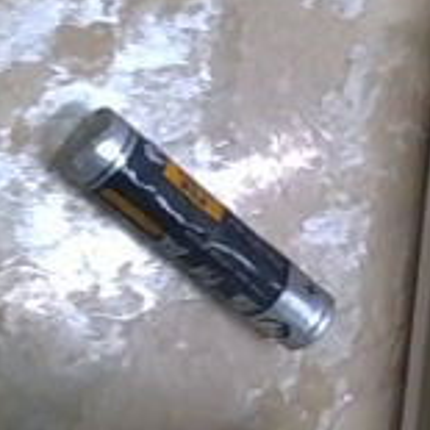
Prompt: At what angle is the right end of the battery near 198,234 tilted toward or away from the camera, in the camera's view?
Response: away from the camera by 24 deg

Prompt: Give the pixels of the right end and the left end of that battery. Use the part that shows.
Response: 319,336 and 74,129

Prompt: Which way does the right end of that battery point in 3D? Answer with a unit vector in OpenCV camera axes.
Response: (0.69, 0.60, 0.40)

